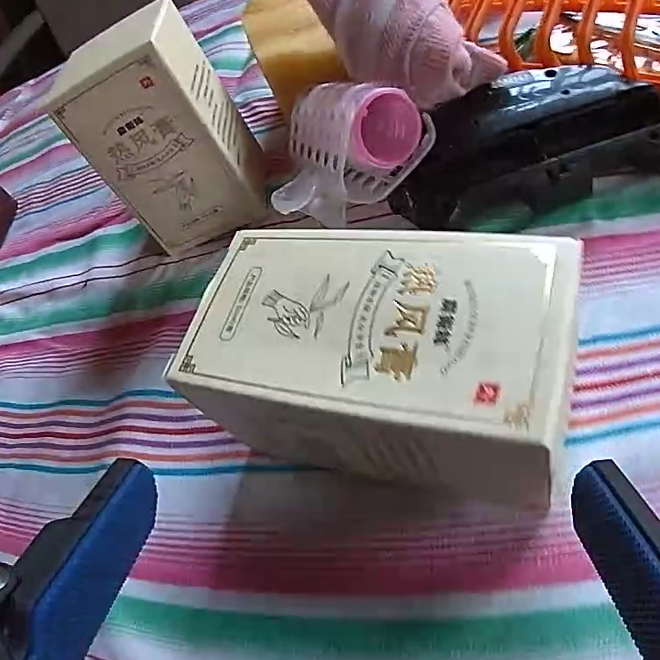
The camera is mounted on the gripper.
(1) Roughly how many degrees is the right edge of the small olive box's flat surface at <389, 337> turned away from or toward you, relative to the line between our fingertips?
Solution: Toward by 19°
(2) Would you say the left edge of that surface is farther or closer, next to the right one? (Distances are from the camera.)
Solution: Farther
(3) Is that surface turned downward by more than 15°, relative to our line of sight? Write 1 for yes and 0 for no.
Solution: 0
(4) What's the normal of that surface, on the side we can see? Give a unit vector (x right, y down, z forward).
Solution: x=-0.37, y=-0.51, z=-0.78
